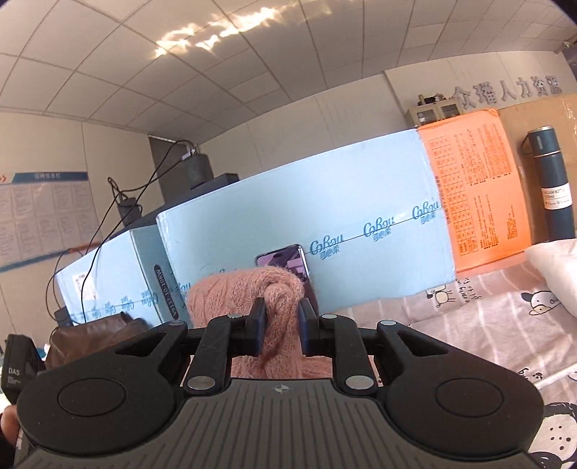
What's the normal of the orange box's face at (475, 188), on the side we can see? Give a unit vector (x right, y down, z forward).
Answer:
[-0.39, 0.17, -0.91]
